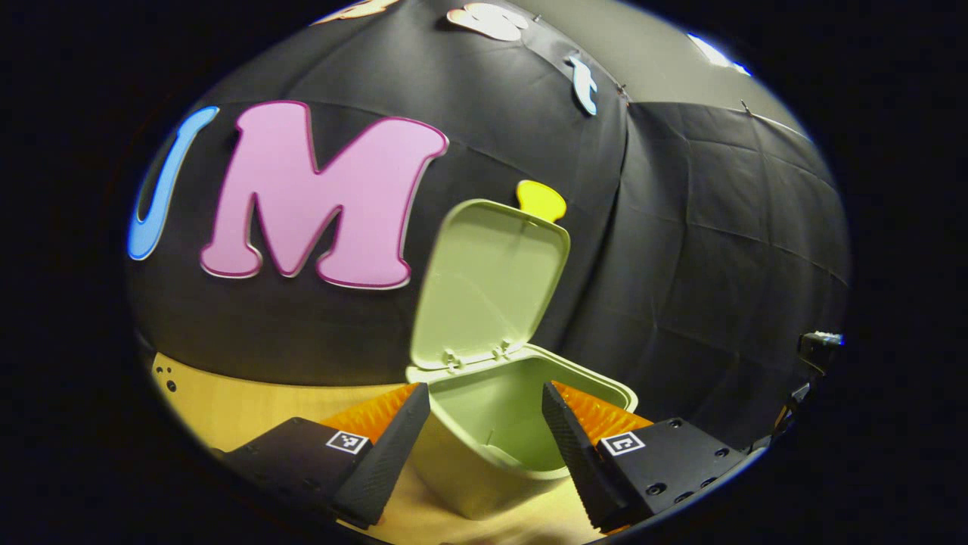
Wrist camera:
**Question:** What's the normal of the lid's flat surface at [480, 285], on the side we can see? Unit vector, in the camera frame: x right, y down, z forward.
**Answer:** x=0.61, y=0.32, z=-0.73

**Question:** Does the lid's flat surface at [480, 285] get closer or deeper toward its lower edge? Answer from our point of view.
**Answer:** deeper

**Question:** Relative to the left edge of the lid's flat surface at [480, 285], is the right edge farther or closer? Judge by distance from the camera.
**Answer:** farther

